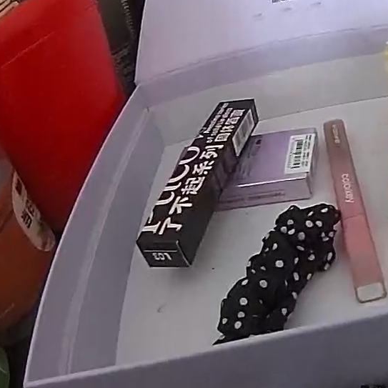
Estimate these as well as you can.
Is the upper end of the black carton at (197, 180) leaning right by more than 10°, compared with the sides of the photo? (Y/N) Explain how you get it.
Ends: upper (244, 94); lower (158, 270)
Result: Y
